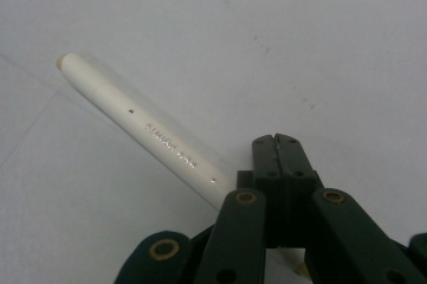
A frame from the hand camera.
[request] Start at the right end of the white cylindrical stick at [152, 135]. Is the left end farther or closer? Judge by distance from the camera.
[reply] farther
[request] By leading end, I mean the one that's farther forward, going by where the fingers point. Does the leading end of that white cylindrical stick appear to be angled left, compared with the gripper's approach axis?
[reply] yes
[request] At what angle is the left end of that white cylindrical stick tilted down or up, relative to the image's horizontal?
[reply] up by 40°
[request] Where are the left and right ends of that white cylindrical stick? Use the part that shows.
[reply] [59, 58] and [228, 197]
